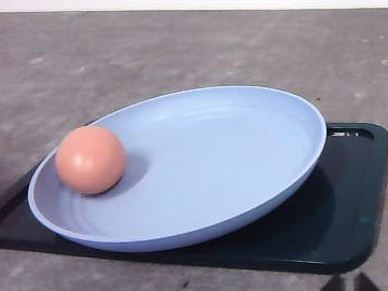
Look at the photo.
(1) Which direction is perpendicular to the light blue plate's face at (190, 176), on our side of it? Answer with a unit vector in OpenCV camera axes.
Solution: x=-0.22, y=-0.83, z=-0.51
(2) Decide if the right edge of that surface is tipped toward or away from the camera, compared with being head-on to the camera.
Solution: Toward the camera
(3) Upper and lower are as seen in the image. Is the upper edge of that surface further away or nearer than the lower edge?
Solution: Further away
